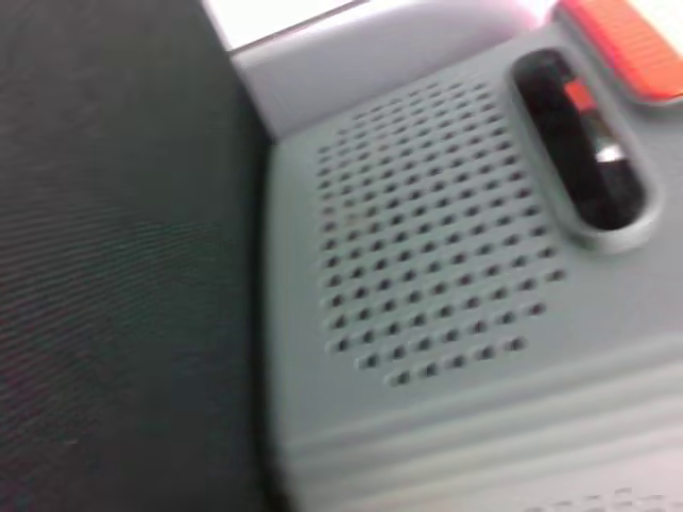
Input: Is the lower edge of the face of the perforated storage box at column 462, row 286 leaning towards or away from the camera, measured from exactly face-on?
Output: Towards
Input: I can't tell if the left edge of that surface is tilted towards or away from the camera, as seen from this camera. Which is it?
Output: Away
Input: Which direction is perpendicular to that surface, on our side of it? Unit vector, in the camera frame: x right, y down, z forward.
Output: [-0.44, -0.58, -0.69]
